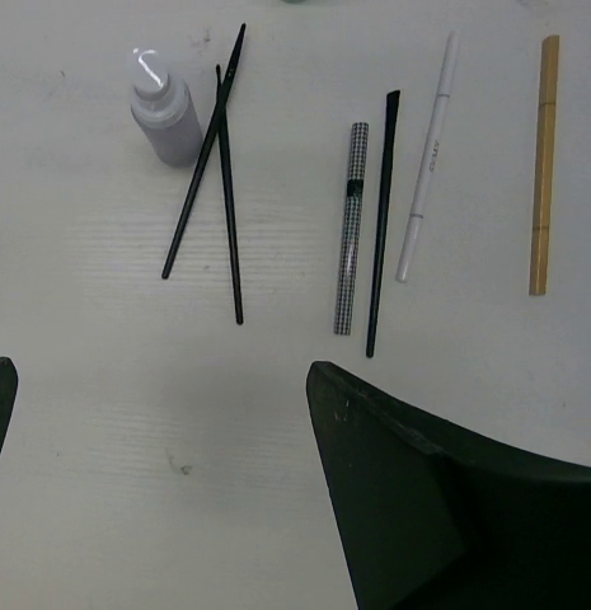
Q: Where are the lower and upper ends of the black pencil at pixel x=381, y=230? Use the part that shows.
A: x=369, y=357 and x=393, y=90
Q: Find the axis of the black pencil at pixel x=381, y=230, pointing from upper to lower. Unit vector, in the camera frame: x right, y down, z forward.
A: x=-0.09, y=1.00, z=-0.01
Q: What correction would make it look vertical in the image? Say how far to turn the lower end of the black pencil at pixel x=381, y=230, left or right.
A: Turn it 5 deg right
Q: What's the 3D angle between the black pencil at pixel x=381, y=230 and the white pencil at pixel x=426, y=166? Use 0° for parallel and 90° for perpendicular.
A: 7 deg
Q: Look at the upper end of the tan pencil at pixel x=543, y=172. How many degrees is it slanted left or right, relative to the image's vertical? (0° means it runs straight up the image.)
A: 3 deg right
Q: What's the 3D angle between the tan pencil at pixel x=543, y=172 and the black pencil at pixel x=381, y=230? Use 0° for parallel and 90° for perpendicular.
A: 3 deg
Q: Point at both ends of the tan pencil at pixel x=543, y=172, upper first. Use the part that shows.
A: x=551, y=35 and x=538, y=295
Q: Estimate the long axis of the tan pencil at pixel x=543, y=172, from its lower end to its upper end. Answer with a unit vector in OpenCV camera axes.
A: x=0.04, y=-1.00, z=0.02
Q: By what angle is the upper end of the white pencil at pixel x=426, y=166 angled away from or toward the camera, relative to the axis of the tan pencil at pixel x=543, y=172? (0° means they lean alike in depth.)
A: 3 deg away
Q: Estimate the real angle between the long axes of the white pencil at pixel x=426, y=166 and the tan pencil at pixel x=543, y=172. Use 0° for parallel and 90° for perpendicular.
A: 10 deg
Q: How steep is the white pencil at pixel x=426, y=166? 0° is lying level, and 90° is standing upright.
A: 0 deg
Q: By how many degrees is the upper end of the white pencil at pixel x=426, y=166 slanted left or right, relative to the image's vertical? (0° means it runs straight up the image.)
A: 13 deg right
